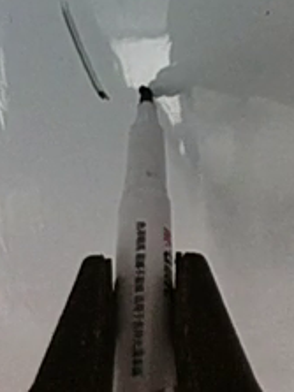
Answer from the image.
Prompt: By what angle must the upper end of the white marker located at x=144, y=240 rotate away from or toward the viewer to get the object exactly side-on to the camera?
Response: Turn it toward the viewer by 57 degrees

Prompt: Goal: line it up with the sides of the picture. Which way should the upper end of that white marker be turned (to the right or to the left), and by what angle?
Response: Turn it to the left by 2 degrees

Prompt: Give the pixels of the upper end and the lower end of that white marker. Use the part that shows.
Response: x=148, y=88 and x=140, y=391

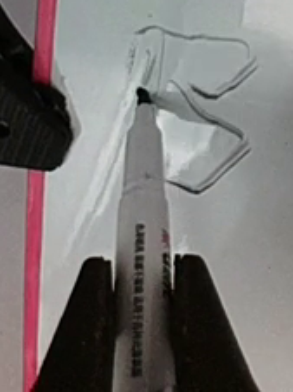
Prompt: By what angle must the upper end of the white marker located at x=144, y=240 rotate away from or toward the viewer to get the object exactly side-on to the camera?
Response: Turn it toward the viewer by 49 degrees

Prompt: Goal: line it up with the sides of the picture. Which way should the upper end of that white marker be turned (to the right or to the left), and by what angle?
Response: Turn it to the left by 1 degree

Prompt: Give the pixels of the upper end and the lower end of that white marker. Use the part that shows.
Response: x=145, y=89 and x=142, y=391

